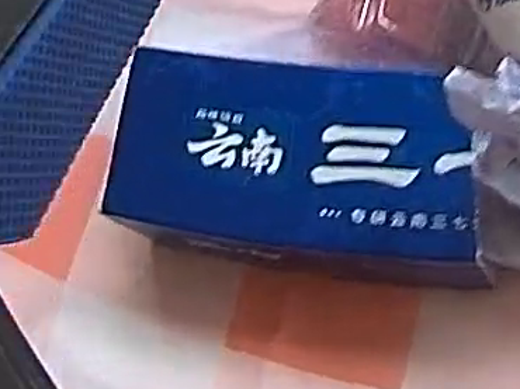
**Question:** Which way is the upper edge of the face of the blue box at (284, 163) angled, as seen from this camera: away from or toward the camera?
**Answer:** away from the camera

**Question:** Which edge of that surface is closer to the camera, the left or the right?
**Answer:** the right edge

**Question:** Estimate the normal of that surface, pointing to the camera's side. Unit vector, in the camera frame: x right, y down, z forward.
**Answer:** x=-0.29, y=-0.15, z=-0.95

